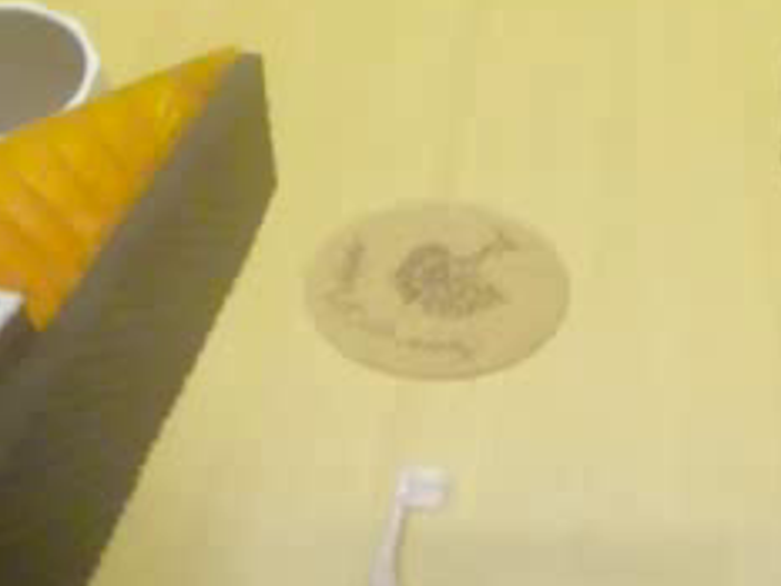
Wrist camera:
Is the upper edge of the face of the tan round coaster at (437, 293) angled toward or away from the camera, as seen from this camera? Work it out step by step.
Normal (right, down, forward): [-0.04, -0.48, -0.88]
Result: Away from the camera

